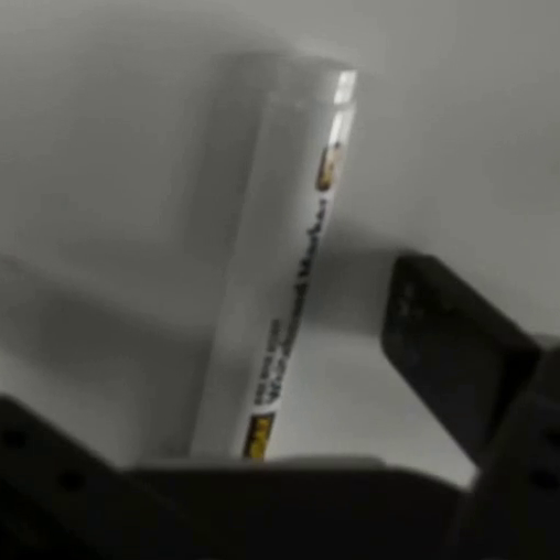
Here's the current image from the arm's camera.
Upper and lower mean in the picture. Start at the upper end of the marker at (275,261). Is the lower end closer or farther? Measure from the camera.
farther
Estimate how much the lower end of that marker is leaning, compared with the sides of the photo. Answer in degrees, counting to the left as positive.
14
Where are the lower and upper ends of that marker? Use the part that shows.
(225,465) and (325,58)
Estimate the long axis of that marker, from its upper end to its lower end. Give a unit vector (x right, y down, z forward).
x=-0.24, y=0.93, z=0.29
